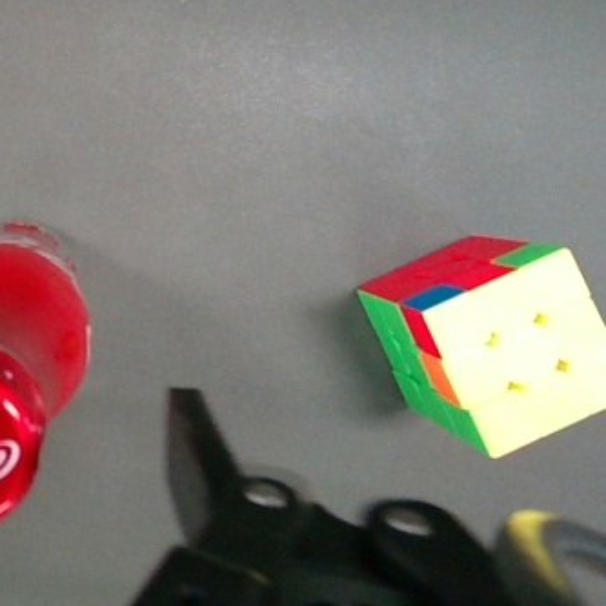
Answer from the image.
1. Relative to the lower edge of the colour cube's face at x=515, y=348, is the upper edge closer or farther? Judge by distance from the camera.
closer
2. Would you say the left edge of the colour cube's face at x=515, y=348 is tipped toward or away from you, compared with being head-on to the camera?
toward
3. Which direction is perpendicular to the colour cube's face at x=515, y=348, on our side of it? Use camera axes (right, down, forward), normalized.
[0.32, 0.15, -0.94]
